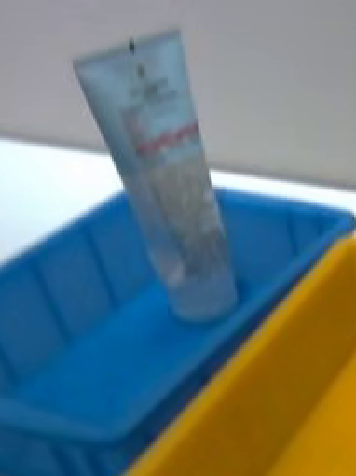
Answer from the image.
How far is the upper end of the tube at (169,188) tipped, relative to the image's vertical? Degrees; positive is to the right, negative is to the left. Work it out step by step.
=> Ends: upper (120,38); lower (211,319)
Result: -18
